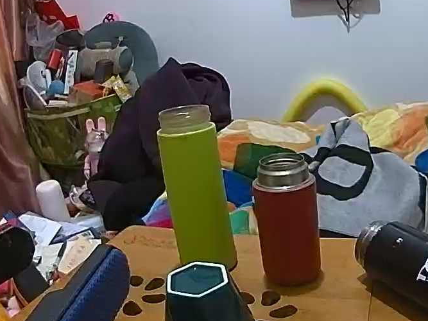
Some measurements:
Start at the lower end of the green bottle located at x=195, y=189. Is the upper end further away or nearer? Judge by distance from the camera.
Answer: nearer
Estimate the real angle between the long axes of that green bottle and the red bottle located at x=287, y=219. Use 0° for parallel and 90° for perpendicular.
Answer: 3 degrees
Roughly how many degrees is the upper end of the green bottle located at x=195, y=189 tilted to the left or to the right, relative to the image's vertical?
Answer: 9 degrees to the left
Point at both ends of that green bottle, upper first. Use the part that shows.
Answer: x=183, y=106 and x=211, y=272
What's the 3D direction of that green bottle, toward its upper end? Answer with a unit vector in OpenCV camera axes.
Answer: x=-0.13, y=-0.96, z=-0.26
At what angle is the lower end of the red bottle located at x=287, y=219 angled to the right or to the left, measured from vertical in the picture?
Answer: 7 degrees to the right
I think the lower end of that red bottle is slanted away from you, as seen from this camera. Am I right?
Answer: yes
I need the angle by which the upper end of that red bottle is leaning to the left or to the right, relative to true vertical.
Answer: 2 degrees to the left
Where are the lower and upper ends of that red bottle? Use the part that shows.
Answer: x=295, y=285 and x=278, y=153
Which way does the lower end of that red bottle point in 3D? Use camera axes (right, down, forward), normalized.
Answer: x=0.15, y=0.97, z=0.21
